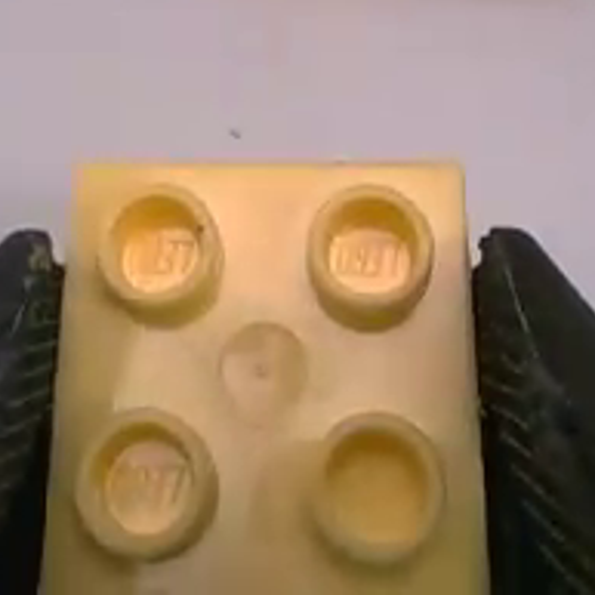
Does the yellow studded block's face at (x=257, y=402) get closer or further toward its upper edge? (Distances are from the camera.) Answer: further
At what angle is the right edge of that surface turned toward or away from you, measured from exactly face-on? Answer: toward by 2 degrees
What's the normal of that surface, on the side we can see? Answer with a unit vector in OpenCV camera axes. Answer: [-0.01, -0.22, -0.97]
